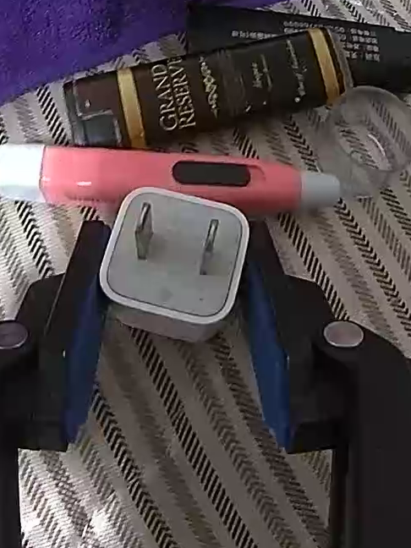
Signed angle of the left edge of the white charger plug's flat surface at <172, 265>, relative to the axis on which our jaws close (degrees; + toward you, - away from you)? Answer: -1
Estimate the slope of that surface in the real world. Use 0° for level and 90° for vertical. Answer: 4°
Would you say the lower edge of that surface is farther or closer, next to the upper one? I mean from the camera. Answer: closer
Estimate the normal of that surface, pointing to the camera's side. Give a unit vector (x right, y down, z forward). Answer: [0.06, -0.22, -0.97]
